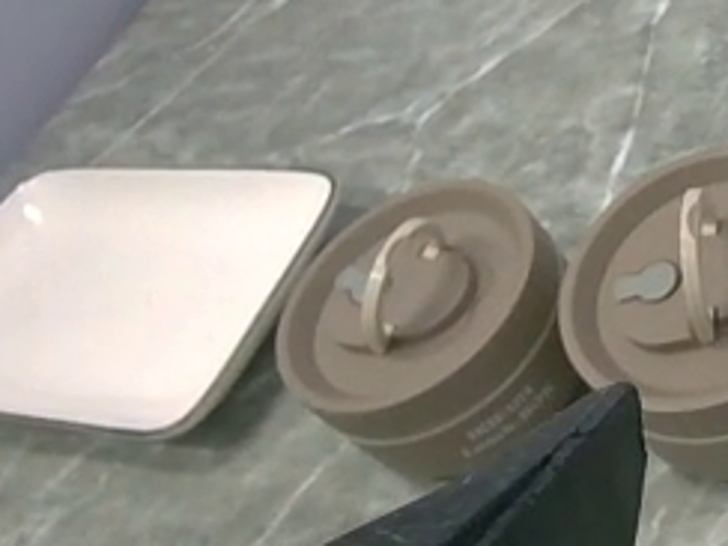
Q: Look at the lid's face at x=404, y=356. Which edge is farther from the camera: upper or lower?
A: The upper edge.
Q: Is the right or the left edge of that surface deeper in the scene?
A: The left edge.
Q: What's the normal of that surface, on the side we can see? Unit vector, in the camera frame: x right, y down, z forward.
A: x=-0.56, y=-0.60, z=-0.57
